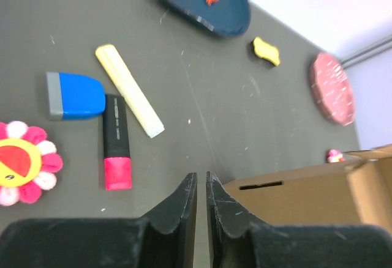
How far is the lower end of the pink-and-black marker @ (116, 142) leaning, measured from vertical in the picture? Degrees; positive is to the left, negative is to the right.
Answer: -3
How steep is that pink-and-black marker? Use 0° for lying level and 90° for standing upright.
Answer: 2°
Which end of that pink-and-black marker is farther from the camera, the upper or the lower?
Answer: Upper
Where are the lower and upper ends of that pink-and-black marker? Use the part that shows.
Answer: (118, 189) and (114, 94)
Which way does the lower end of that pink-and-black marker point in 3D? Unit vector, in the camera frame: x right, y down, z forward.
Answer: [0.13, 0.95, -0.29]
